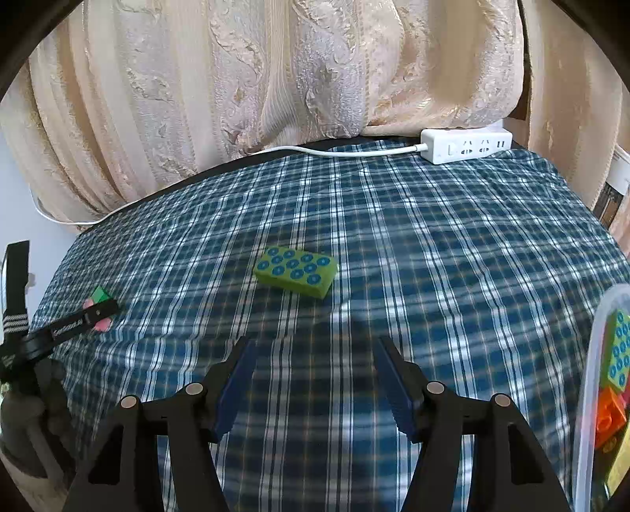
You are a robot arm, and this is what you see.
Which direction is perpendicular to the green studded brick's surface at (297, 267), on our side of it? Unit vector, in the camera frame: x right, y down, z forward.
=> (-0.20, -0.68, -0.70)
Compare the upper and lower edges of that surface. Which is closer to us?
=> the lower edge
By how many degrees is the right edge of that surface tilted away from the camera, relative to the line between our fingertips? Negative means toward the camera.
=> -11
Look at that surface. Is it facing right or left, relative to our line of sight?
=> left
